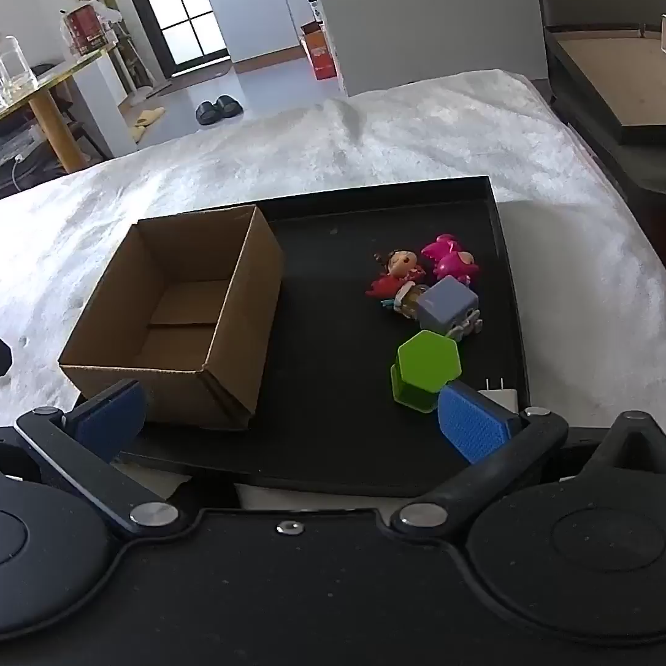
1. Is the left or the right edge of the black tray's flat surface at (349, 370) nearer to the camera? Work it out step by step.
Normal (right, down, forward): [-0.21, -0.60, -0.77]
Result: right
